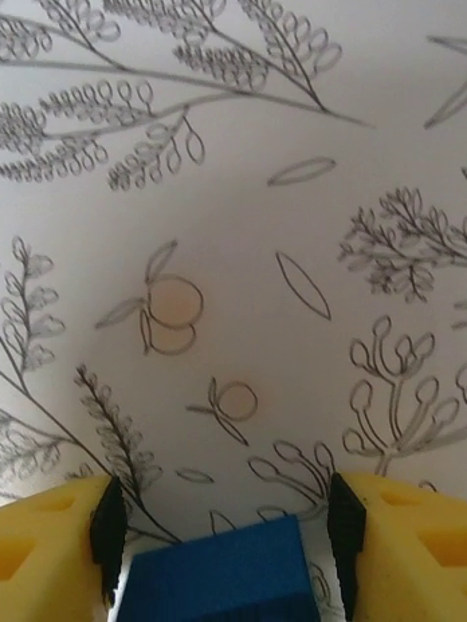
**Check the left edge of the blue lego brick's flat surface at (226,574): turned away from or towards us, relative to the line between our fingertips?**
Away

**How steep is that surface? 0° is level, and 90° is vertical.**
80°

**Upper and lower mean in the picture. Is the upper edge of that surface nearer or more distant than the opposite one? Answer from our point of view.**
More distant

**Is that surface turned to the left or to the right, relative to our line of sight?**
Left

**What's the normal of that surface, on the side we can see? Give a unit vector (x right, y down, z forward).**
x=-0.26, y=-0.90, z=-0.34

